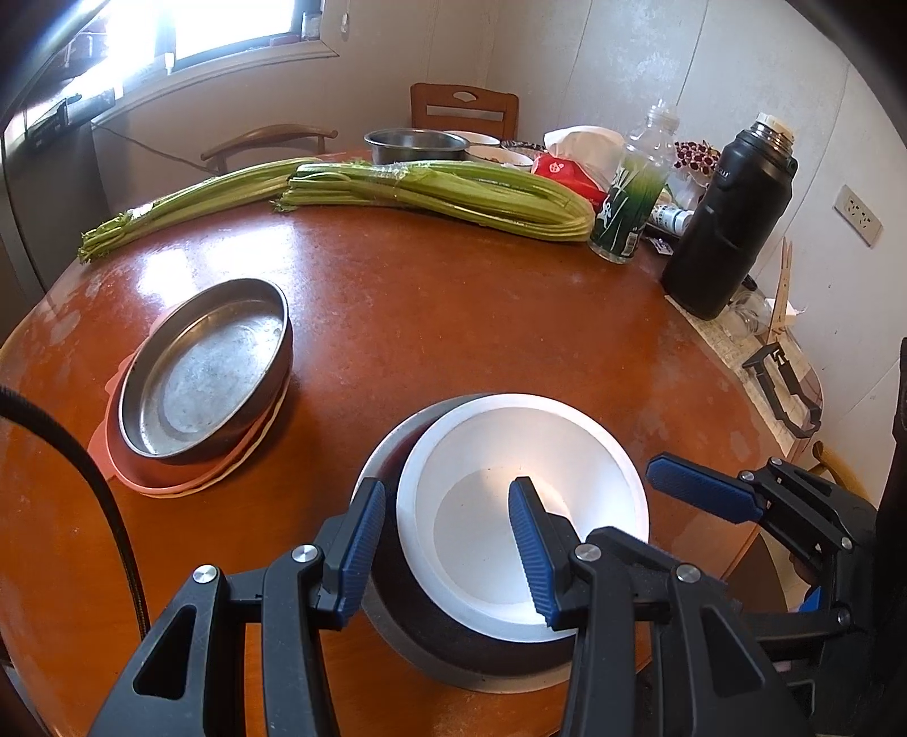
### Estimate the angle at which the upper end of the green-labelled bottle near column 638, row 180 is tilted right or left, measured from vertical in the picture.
right by 22°

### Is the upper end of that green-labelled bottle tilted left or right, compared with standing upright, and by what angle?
left by 1°

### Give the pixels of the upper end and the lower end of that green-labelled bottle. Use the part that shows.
column 667, row 103 and column 604, row 258

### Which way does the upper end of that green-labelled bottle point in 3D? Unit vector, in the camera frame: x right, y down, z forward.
(0.18, -0.68, -0.71)

